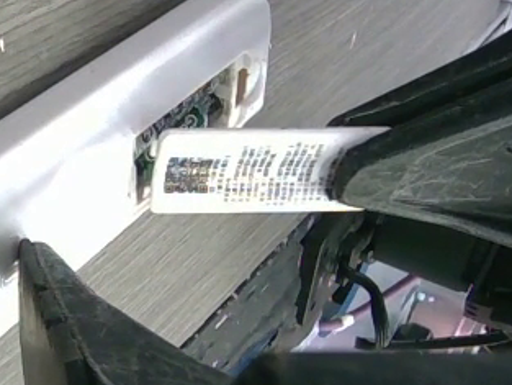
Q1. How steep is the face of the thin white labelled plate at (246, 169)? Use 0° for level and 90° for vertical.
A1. 49 deg

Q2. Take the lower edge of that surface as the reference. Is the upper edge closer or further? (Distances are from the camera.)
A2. closer

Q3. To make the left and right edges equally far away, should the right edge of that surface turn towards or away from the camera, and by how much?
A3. turn it towards the camera by 16 deg

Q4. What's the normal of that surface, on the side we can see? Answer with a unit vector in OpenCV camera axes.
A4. (0.25, 0.51, -0.83)

